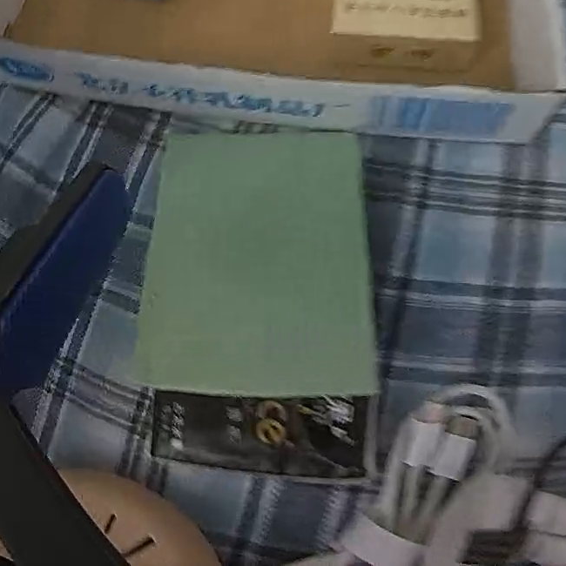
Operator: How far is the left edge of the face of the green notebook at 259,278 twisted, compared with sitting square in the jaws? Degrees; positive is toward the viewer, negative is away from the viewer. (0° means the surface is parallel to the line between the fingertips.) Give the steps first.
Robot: Normal (right, down, forward): x=-0.08, y=-0.35, z=-0.93
Line between the fingertips: x=0.99, y=0.03, z=-0.11
Result: 1
